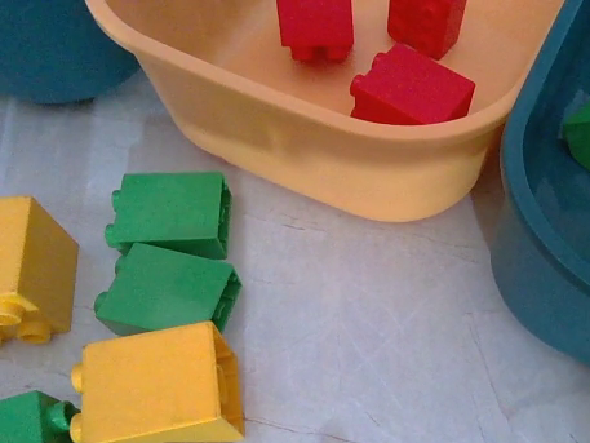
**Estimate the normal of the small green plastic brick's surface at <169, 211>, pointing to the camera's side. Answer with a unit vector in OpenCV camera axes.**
[-0.13, -0.56, -0.82]

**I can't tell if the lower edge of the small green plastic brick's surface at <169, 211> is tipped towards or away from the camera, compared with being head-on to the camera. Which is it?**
Towards the camera

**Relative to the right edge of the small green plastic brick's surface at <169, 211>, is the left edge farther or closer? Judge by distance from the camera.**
Farther

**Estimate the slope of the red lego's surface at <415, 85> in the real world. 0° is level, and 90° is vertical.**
1 deg

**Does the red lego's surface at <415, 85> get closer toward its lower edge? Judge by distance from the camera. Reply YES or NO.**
YES

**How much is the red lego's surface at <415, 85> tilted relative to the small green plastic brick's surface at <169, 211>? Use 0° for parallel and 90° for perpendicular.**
2 deg

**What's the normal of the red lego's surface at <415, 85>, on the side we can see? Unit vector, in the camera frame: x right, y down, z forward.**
[-0.14, -0.53, -0.84]

